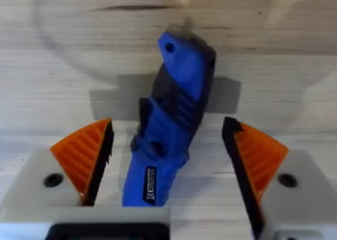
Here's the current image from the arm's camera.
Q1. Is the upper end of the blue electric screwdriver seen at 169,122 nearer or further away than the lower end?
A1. nearer

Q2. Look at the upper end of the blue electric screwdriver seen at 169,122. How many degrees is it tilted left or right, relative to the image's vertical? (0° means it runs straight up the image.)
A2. 18 degrees right

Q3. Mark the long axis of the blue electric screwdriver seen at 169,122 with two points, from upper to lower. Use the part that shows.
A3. 197,34 and 140,211

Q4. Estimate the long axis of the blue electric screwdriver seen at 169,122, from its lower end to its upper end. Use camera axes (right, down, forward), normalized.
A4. (0.27, -0.84, -0.47)

